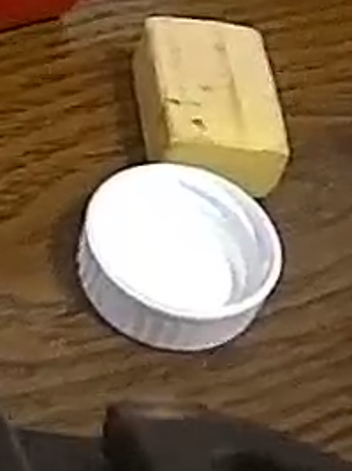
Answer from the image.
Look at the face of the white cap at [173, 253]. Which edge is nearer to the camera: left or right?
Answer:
left
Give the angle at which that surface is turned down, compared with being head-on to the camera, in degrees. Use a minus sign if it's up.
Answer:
-38
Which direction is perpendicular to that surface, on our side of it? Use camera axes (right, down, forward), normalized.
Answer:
x=0.35, y=-0.59, z=-0.73
